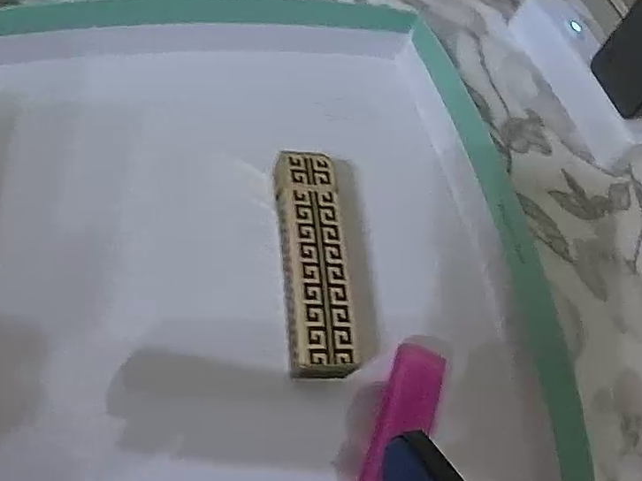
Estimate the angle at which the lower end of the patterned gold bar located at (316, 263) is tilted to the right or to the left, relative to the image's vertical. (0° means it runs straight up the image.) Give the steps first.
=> Ends: lower (325, 378); upper (301, 149)
Result: To the right by 6 deg
